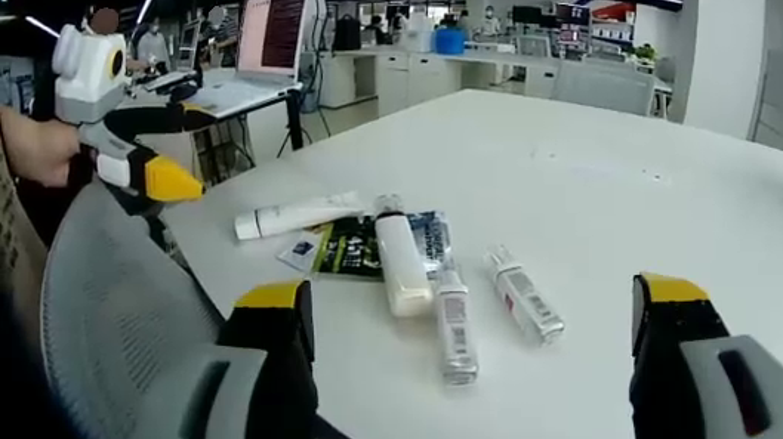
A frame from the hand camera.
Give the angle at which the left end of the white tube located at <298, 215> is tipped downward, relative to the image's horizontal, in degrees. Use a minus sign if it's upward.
13

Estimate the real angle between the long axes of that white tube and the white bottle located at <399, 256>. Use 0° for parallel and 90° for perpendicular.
71°.

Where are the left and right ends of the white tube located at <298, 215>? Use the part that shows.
<235, 229> and <361, 200>

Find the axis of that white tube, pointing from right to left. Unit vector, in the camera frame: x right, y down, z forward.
(-0.90, 0.27, -0.35)

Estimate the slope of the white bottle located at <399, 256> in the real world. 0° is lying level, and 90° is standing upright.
3°.

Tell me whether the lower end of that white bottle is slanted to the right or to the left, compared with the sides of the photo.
To the right.

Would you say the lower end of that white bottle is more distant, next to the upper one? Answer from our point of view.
No.

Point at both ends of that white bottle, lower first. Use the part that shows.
<416, 315> and <385, 196>

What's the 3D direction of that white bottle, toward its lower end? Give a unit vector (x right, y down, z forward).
(0.13, 0.60, -0.79)

